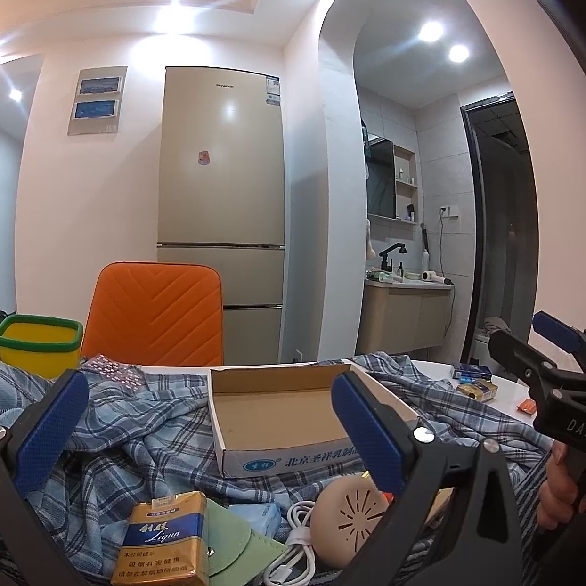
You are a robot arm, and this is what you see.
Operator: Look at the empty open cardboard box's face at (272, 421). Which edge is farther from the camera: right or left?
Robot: Right
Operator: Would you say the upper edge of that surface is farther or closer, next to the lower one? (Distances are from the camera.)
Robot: Farther
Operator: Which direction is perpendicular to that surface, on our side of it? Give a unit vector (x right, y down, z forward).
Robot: [0.10, -0.98, -0.17]
